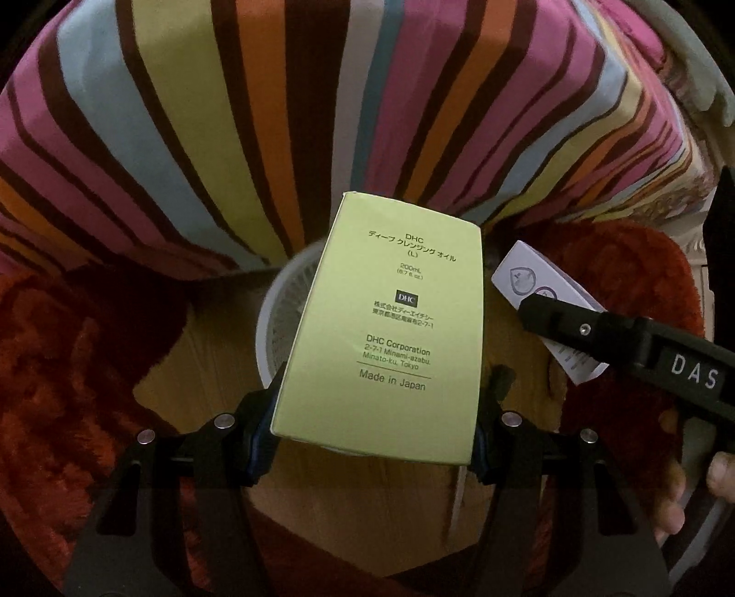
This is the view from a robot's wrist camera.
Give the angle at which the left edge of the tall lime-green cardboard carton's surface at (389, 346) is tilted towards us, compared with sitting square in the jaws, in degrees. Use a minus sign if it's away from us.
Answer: 9
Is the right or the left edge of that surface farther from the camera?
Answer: right
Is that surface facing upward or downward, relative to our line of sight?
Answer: up
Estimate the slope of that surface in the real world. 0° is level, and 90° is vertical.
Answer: 22°
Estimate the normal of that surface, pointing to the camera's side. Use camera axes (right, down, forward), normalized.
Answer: [0.18, -0.42, -0.89]
